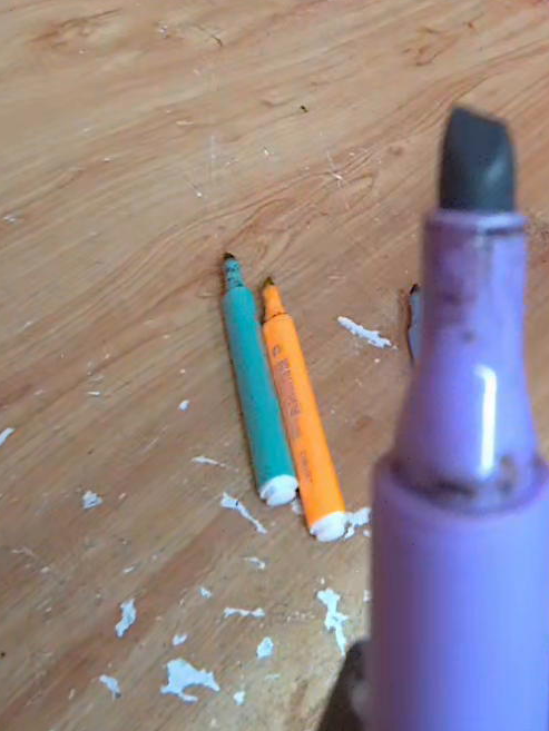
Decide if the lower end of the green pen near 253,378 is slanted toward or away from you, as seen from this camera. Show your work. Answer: Ends: lower 279,505; upper 228,253
Axis, upper to lower (right, down, forward): [0.20, 0.82, -0.53]
Result: toward me
